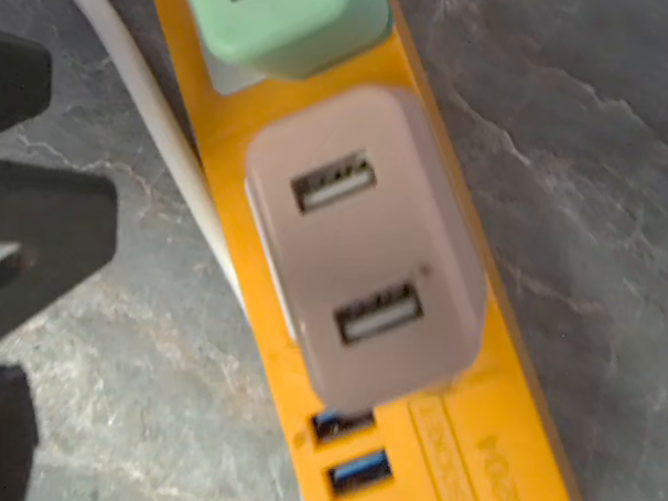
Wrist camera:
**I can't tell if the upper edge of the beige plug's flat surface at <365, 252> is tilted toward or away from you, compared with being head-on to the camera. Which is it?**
toward

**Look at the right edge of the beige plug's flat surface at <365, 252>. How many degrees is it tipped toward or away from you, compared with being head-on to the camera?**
toward by 6 degrees

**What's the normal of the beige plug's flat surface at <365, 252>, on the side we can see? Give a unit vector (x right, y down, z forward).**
[-0.14, 0.18, -0.97]

